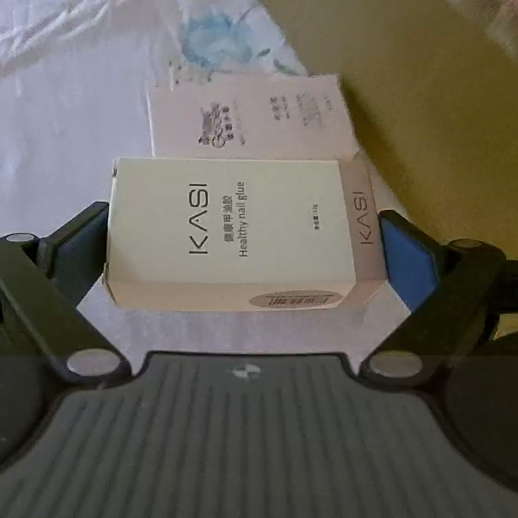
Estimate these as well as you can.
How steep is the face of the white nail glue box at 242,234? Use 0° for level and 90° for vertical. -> 5 deg
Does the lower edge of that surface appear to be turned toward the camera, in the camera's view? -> yes
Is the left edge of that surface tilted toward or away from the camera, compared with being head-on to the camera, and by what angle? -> toward by 5 deg
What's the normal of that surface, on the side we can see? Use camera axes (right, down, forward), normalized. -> [0.11, -0.35, -0.93]
